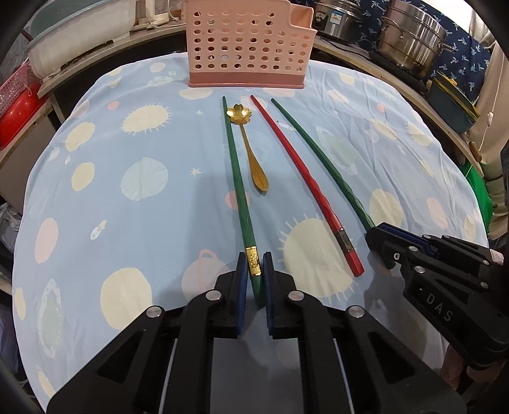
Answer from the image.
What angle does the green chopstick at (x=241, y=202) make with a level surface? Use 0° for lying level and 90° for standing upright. 1°
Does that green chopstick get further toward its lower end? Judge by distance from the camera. No
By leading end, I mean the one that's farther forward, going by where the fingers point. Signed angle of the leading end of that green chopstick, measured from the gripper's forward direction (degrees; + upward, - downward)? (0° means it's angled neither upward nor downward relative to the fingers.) 45
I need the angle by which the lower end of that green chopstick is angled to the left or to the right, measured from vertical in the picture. 10° right
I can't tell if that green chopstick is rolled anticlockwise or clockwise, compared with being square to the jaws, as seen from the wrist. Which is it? Anticlockwise
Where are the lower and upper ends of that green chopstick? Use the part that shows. (x=262, y=307) and (x=223, y=96)
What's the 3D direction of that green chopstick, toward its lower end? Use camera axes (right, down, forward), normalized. (0.19, 0.85, -0.49)
